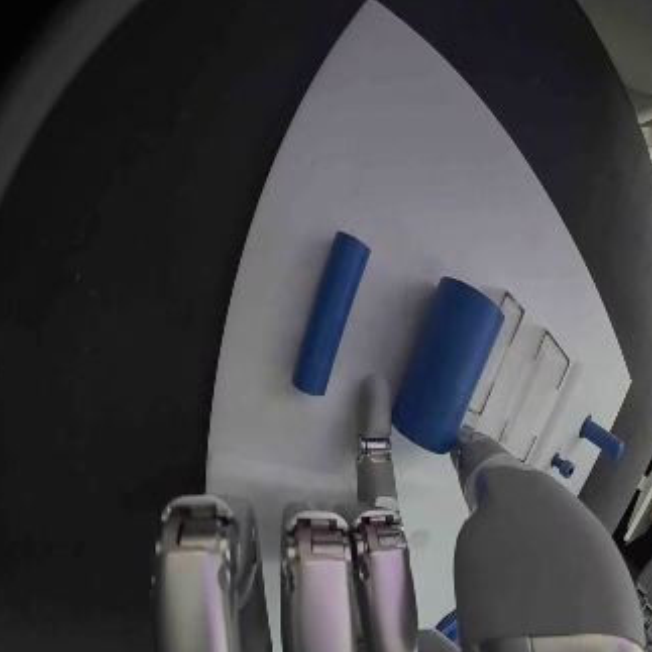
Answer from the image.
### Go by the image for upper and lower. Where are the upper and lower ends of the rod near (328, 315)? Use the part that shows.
(355, 237) and (305, 394)

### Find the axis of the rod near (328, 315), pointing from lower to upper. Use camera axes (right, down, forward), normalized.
(0.35, -0.93, -0.09)

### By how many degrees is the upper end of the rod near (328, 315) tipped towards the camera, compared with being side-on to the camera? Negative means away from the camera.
4

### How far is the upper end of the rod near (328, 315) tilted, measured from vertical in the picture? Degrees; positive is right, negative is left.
17

